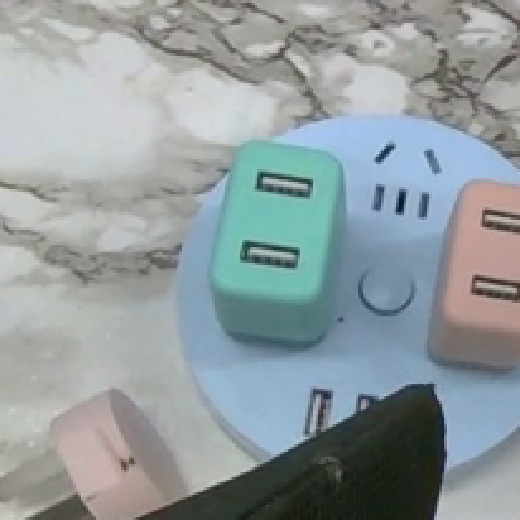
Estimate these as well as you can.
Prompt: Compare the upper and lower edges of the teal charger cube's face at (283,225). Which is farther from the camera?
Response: Upper.

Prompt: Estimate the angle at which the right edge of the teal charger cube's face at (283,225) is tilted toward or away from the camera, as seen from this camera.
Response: Toward by 1°.

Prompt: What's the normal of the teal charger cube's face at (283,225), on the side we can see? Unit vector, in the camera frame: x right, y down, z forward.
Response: x=-0.03, y=-0.30, z=-0.95

